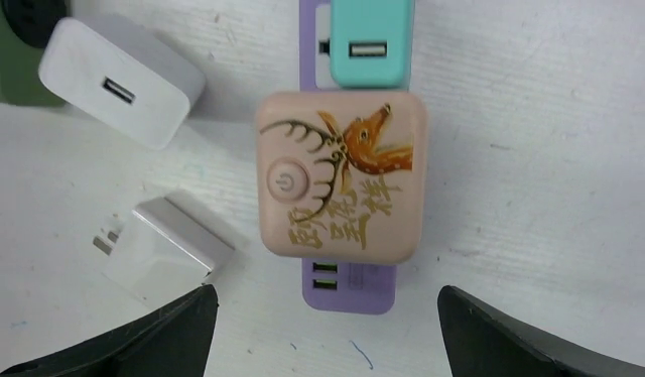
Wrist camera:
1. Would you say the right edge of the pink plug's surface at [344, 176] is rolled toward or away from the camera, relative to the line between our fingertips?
Toward
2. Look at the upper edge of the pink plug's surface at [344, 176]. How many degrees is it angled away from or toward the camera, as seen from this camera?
Toward by 8°
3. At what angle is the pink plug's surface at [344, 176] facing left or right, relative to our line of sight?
Left by 10°
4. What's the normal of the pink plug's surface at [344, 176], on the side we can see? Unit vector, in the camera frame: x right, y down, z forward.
(-0.22, 0.16, -0.96)
